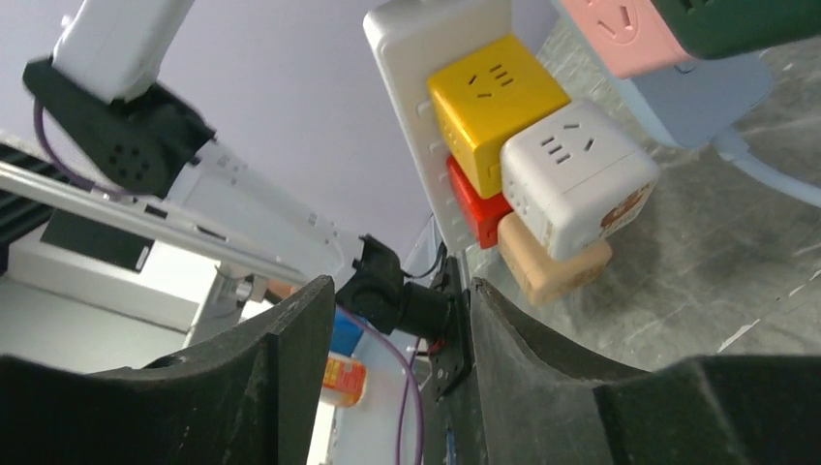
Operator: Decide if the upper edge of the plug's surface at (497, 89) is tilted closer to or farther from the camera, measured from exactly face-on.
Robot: farther from the camera
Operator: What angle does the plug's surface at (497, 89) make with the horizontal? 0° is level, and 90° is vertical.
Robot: 58°
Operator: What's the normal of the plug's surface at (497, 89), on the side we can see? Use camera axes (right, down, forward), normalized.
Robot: [-0.21, -0.35, -0.91]
